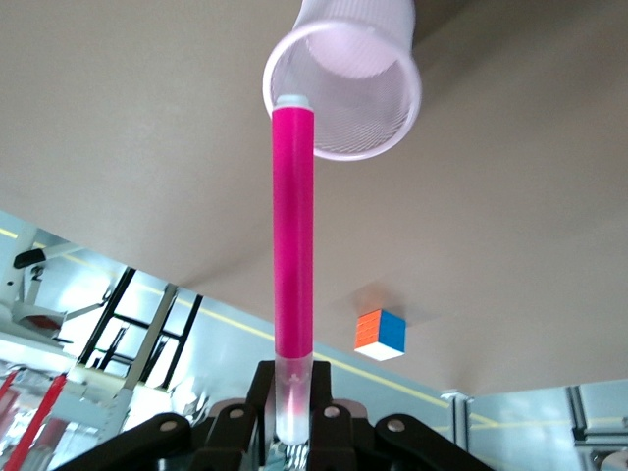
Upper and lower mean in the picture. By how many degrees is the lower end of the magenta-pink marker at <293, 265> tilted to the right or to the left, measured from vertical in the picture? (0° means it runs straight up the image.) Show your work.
Ends: lower <295, 444>; upper <292, 95>
Result: right by 1°
